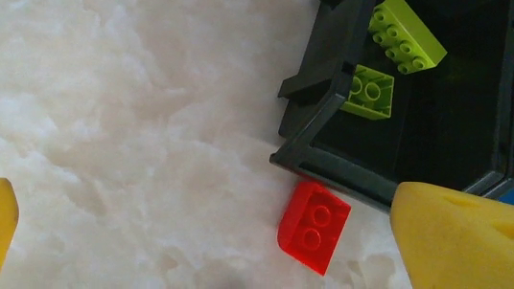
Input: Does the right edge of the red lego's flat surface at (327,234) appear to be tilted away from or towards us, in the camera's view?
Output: Away
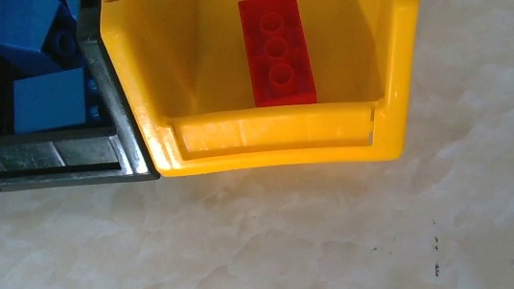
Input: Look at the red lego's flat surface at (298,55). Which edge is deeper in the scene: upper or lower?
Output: Upper
